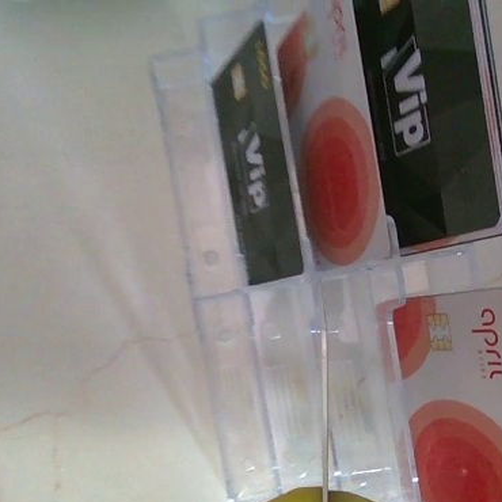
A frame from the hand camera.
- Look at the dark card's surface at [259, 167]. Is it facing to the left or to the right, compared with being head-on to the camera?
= Left
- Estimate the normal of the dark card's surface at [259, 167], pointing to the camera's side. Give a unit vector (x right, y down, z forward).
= (-0.88, 0.08, -0.46)
